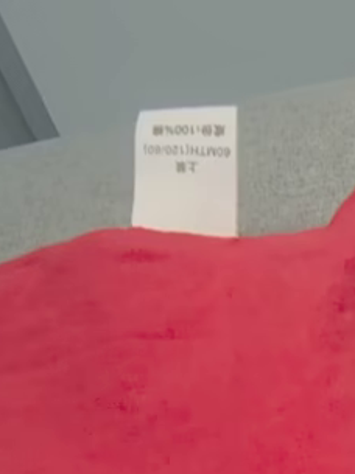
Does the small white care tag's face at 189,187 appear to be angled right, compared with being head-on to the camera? no
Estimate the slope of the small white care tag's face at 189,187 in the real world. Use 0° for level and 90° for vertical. 55°
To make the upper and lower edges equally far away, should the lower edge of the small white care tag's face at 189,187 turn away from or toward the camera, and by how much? turn it away from the camera by 7°
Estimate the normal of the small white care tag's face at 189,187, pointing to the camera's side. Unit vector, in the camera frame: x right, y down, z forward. x=-0.22, y=-0.07, z=-0.97
